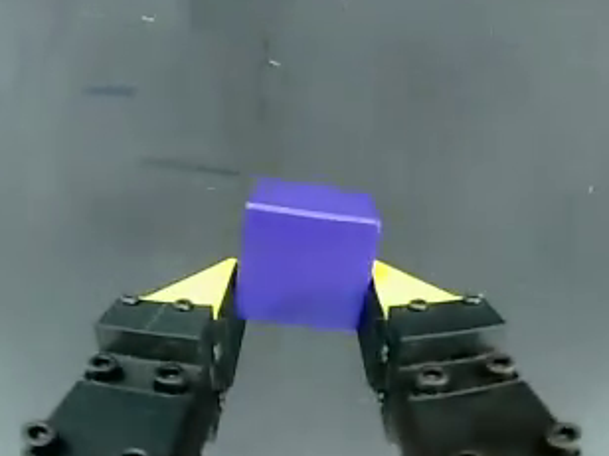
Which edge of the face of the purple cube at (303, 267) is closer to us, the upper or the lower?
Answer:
Upper.
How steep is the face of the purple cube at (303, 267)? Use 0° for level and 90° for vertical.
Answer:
9°.
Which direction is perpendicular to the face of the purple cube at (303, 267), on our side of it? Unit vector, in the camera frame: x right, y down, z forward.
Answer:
(-0.02, 0.38, -0.92)
